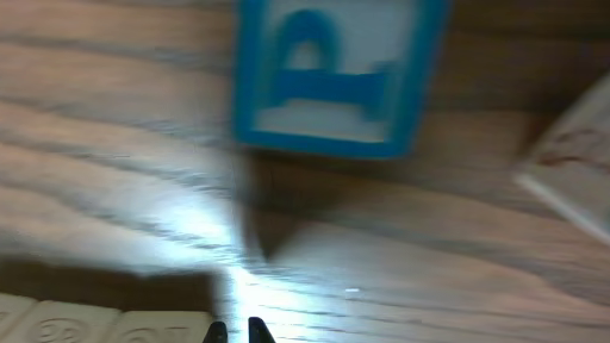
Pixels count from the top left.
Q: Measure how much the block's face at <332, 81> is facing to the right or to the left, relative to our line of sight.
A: right by 5°
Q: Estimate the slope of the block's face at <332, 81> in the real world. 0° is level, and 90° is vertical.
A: 0°
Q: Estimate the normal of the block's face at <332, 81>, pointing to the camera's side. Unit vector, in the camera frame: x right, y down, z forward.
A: (0.02, 0.27, -0.96)
